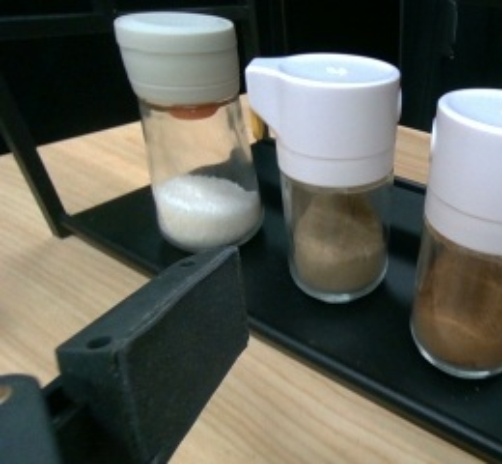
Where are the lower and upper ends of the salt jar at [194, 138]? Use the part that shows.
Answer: [212, 248] and [174, 12]
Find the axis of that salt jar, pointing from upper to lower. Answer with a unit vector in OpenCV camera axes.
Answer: (0.07, 0.83, 0.56)
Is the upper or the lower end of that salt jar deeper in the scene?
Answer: Lower.
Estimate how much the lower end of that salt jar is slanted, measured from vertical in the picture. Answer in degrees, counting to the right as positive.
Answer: 9
